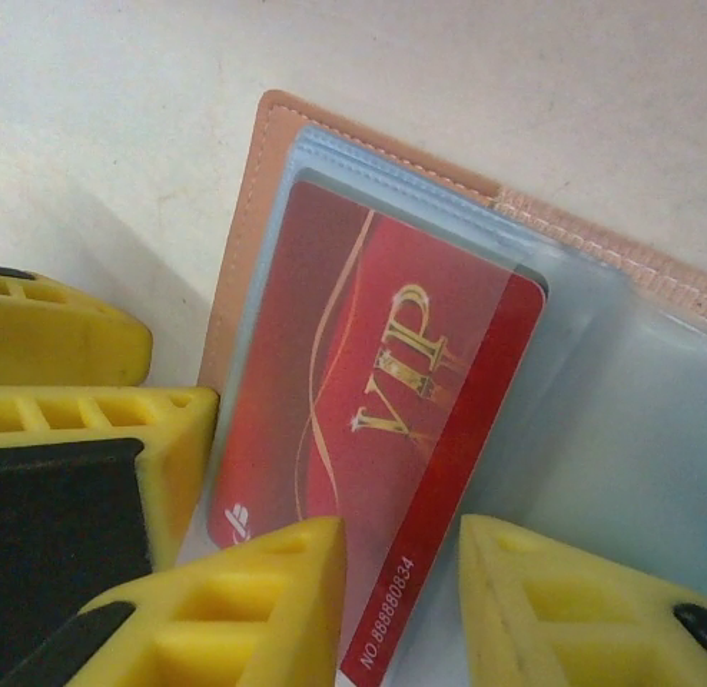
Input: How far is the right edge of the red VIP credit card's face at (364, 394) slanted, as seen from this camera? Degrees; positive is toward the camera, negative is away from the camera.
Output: 39
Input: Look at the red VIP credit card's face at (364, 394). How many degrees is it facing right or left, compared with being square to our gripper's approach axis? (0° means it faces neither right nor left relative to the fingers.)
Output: 37 degrees left.
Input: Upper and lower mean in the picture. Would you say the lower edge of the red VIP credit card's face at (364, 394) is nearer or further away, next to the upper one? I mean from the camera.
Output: Further away.
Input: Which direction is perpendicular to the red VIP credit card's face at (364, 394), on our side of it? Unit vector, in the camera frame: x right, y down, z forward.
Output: [-0.64, 0.09, -0.77]
